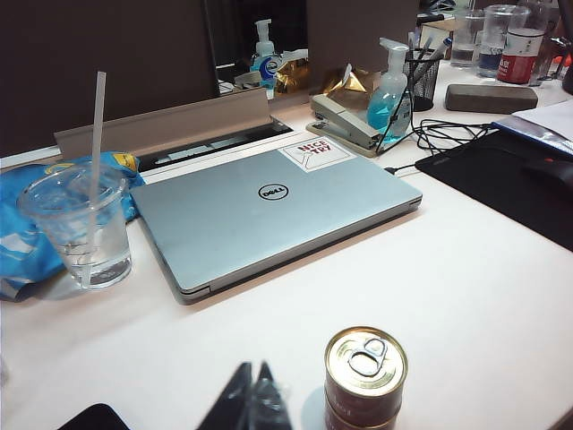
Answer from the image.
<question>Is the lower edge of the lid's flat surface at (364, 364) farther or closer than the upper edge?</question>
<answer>Closer</answer>
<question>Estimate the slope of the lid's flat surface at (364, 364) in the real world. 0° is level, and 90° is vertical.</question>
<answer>1°</answer>
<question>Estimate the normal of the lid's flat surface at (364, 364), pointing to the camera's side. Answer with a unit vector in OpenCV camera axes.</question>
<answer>(-0.06, -0.81, -0.59)</answer>
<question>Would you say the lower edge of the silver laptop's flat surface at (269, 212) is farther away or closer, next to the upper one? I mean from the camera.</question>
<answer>Closer</answer>
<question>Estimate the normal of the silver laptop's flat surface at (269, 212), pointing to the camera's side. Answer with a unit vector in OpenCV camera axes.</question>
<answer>(-0.03, -0.81, -0.58)</answer>
